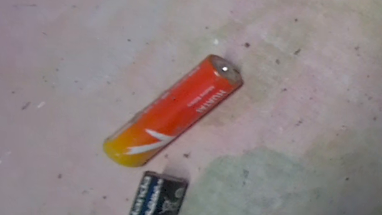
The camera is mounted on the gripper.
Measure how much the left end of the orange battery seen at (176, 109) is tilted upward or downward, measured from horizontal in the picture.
downward by 39 degrees

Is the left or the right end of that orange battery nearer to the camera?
the right end

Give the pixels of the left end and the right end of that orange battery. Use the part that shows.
(114, 160) and (232, 64)

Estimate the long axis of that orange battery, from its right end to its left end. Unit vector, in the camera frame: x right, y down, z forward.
[-0.61, 0.61, 0.51]

